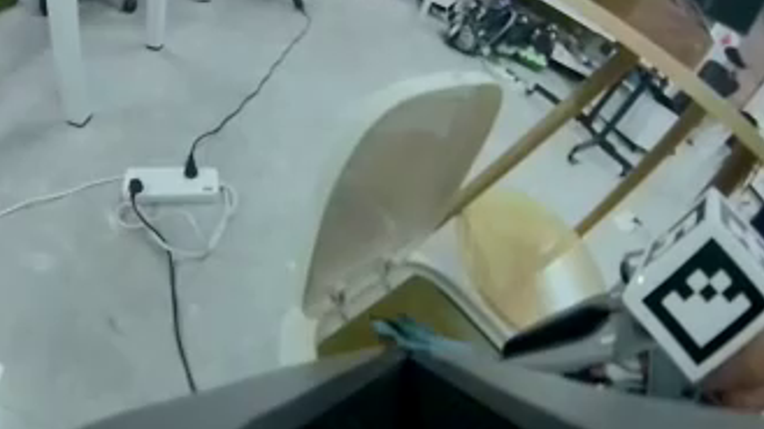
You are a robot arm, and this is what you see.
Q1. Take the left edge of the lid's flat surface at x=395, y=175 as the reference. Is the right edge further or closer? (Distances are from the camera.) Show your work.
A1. Normal (right, down, forward): [0.64, 0.70, -0.32]
Result: further

